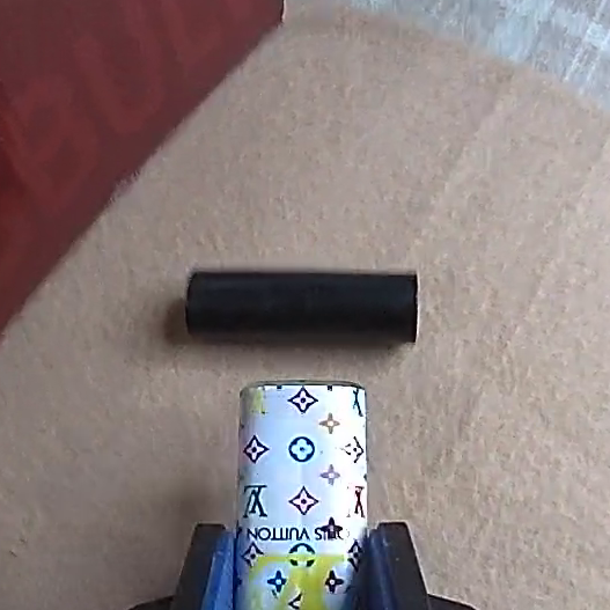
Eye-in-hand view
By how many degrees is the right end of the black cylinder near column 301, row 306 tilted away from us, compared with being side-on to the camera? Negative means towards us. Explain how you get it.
Ends: right column 417, row 308; left column 185, row 306
Axis, left to right (right, down, forward): [0.99, 0.01, -0.11]
Result: -7
